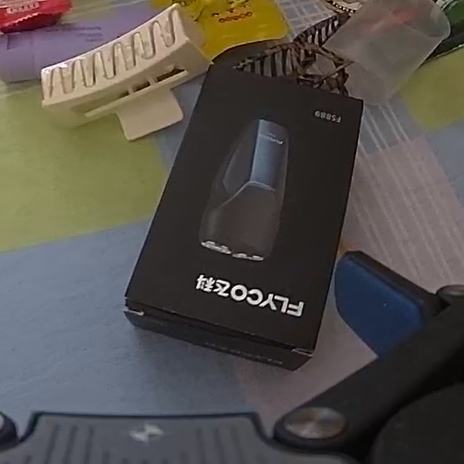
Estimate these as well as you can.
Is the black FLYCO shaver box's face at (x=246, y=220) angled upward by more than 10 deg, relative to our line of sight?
Yep
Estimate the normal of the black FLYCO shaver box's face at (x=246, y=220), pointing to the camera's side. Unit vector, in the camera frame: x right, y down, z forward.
(0.07, -0.40, -0.92)
